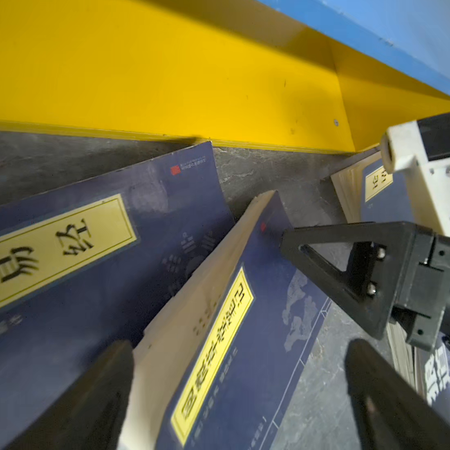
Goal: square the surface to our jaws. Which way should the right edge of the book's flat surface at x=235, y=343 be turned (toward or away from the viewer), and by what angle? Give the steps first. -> Normal (right, down, forward): (0.75, 0.00, -0.66)
Line between the fingertips: (1.00, 0.00, -0.02)
Result: turn it 50° toward the viewer
